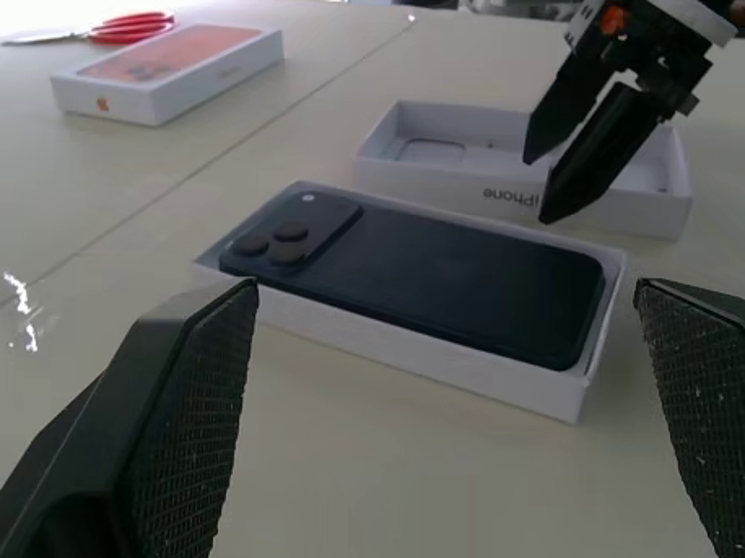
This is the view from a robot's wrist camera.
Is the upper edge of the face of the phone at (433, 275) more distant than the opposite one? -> Yes
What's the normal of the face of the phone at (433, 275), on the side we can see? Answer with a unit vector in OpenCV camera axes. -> (-0.02, -0.80, -0.60)
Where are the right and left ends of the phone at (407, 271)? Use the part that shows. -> (593, 329) and (225, 214)
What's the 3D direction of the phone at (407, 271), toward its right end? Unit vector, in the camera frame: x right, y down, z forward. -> (0.87, 0.28, -0.40)
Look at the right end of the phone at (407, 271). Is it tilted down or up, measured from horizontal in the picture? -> Down
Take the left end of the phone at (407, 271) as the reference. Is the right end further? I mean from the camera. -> No
